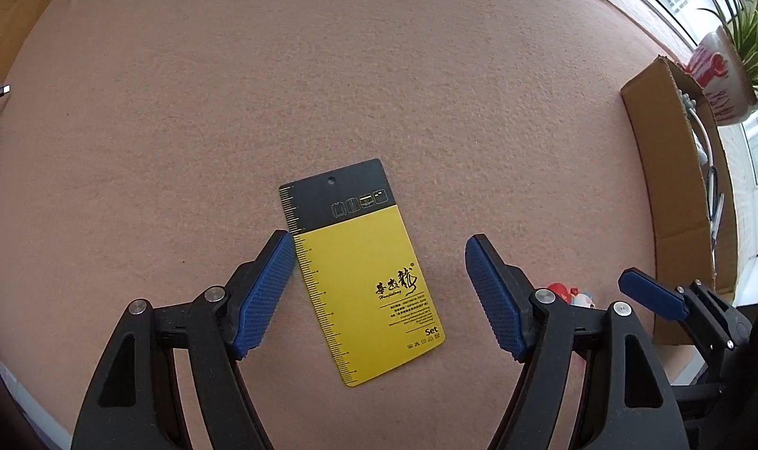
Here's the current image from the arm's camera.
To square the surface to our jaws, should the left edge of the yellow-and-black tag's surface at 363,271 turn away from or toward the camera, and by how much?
Turn it away from the camera by 10°
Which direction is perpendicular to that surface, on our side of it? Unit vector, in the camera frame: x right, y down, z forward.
x=0.17, y=-0.12, z=-0.98
